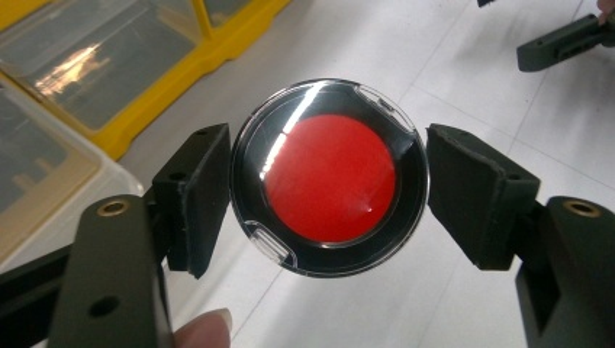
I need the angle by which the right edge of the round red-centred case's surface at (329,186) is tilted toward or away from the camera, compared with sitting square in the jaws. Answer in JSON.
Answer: {"direction": "away", "degrees": 1}
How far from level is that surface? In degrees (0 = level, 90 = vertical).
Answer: 17 degrees
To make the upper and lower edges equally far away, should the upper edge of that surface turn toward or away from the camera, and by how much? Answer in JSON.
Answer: {"turn": "toward", "degrees": 6}
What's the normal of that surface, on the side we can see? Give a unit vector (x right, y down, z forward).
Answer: x=0.02, y=-0.14, z=-0.99
